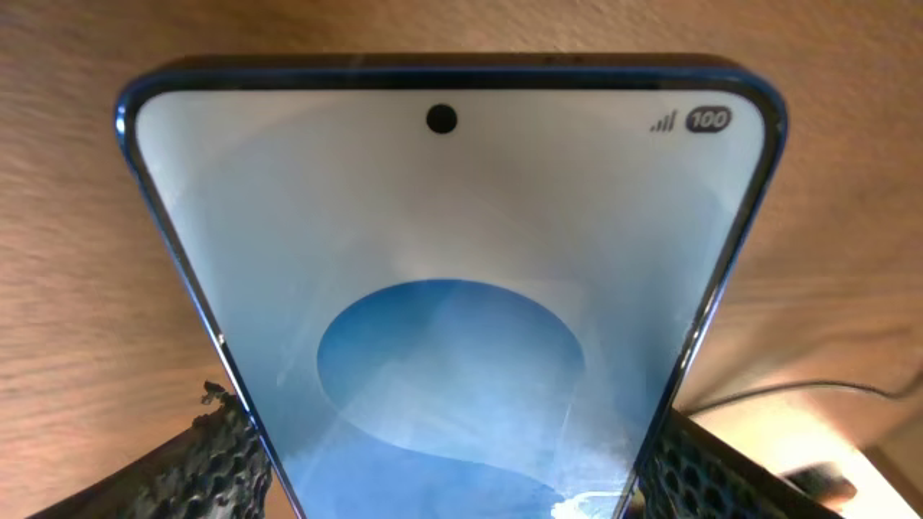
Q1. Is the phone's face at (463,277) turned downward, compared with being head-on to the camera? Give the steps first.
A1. Normal (right, down, forward): [-0.04, 0.57, -0.82]
Result: Yes

